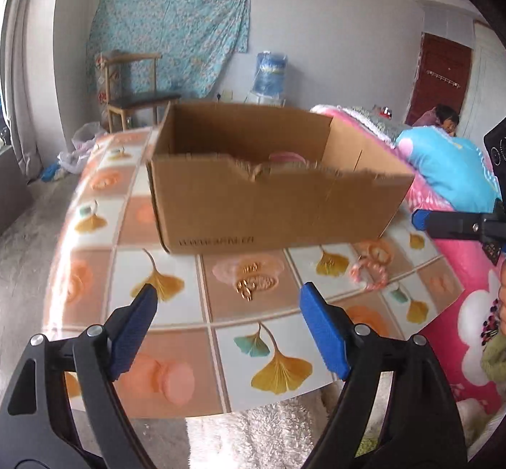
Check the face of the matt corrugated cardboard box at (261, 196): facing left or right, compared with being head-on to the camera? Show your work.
Normal (right, down, forward): [0.18, 0.74, -0.65]
Result: right
